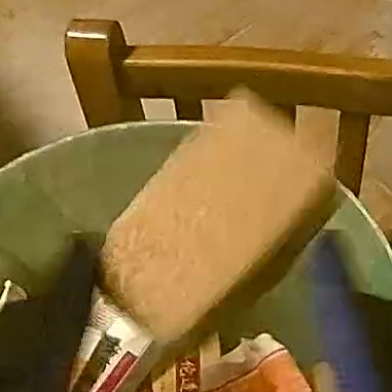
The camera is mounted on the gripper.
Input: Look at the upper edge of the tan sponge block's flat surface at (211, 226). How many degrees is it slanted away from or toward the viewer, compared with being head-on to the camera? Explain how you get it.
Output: Normal (right, down, forward): (-0.12, -0.34, -0.93)
Result: Away from the viewer by 17°.
